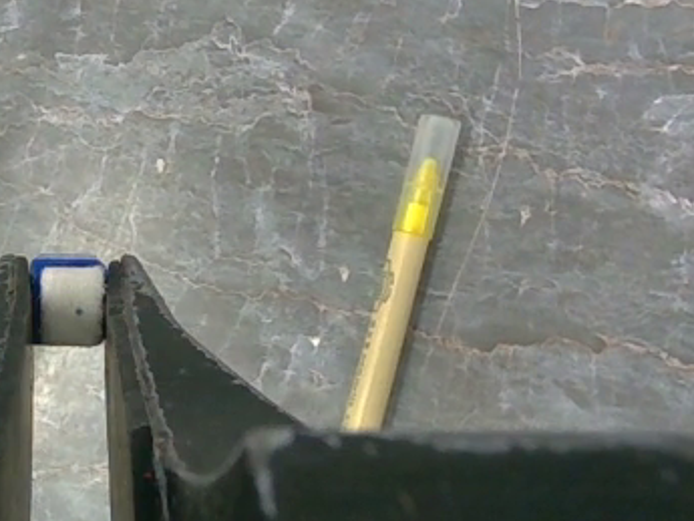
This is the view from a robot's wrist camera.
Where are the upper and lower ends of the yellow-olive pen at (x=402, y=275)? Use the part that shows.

(x=443, y=116) and (x=360, y=434)

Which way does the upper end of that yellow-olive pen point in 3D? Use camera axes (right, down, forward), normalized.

x=0.26, y=-0.96, z=0.07

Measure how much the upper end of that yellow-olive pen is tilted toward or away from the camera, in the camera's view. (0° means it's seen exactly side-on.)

4 degrees away from the camera.

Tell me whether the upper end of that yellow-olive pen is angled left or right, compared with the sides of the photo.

Right.

